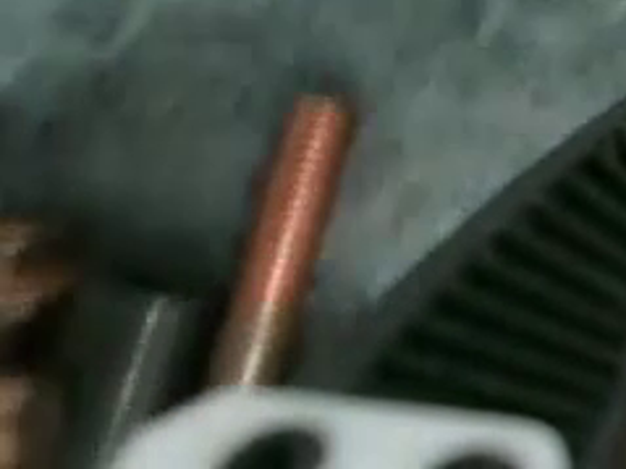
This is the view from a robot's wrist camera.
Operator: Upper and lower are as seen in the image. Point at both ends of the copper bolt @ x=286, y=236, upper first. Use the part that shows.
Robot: x=326, y=96 and x=244, y=387
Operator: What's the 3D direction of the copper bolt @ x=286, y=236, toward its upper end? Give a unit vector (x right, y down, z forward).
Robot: [0.20, -0.96, -0.18]
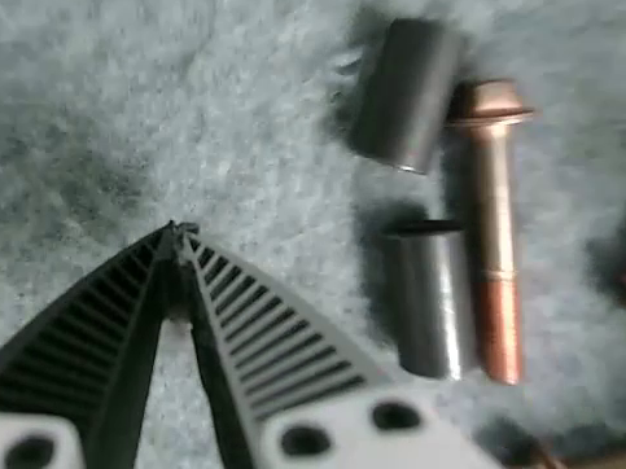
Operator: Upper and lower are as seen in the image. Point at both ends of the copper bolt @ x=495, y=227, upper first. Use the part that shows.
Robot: x=488, y=80 and x=502, y=383
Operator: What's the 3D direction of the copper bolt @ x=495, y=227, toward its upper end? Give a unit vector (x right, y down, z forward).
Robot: [-0.07, -0.96, -0.27]
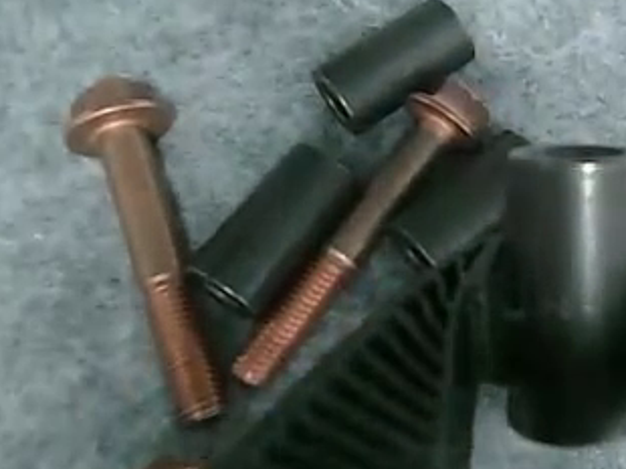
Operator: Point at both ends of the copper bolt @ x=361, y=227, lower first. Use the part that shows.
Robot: x=247, y=385 and x=464, y=85
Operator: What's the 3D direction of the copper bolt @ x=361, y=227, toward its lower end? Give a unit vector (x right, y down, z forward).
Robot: [-0.57, 0.81, -0.13]
